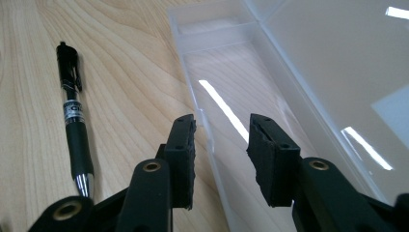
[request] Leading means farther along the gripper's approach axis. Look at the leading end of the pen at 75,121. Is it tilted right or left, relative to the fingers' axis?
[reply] left
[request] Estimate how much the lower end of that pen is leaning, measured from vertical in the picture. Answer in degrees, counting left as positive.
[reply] -7
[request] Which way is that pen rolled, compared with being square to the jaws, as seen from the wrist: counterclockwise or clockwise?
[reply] counterclockwise
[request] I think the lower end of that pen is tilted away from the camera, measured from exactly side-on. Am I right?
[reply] no
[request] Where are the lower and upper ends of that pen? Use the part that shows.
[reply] 85,199 and 65,42
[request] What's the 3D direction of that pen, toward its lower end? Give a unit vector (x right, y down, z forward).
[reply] (0.40, 0.77, -0.49)
